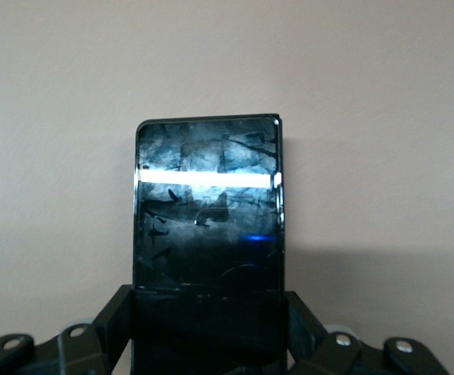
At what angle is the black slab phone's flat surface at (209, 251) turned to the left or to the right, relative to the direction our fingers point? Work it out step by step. Normal (right, down, forward): [-0.15, -0.08, -0.99]
Fingers: [0.01, -0.11, 0.99]
Result: 8° left.
